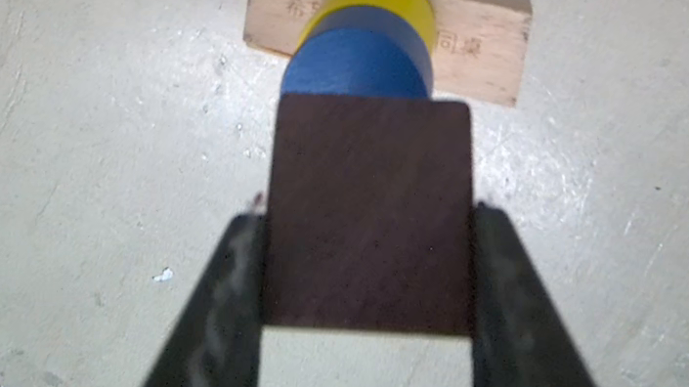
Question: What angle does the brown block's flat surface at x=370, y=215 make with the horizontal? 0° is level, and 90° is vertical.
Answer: 37 degrees

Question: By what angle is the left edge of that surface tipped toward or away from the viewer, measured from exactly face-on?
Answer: Away by 1 degree

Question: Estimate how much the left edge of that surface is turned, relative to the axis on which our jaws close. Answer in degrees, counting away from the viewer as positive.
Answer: 2

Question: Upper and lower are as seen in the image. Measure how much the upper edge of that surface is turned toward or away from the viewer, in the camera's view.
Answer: Away by 4 degrees

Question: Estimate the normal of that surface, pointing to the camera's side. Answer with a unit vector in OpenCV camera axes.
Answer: x=-0.05, y=-0.10, z=-0.99

